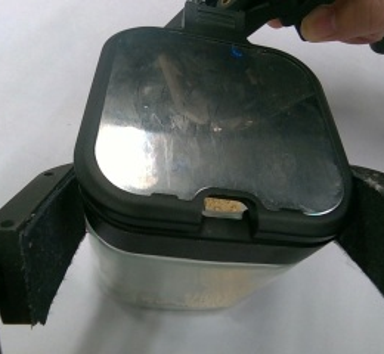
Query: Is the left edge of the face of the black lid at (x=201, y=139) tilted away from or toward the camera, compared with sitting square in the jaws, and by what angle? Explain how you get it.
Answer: Normal (right, down, forward): [0.19, -0.49, -0.85]
Line between the fingertips: [1.00, 0.00, 0.05]
Result: Toward the camera by 8 degrees.
